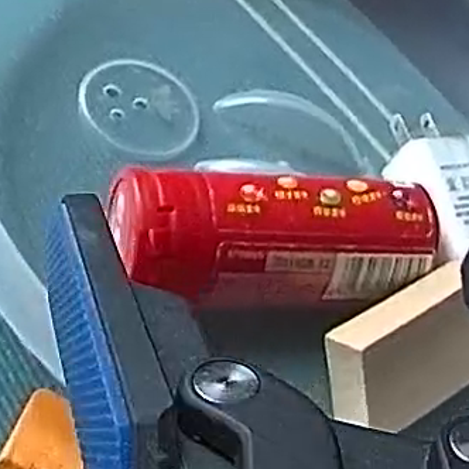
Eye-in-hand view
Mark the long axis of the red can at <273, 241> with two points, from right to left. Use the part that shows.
<438, 238> and <106, 237>
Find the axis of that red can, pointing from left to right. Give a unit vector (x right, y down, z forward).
(0.90, 0.03, 0.43)
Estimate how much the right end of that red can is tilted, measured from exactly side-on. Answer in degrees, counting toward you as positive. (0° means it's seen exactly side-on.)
-29
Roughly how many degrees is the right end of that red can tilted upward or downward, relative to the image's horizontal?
0 deg
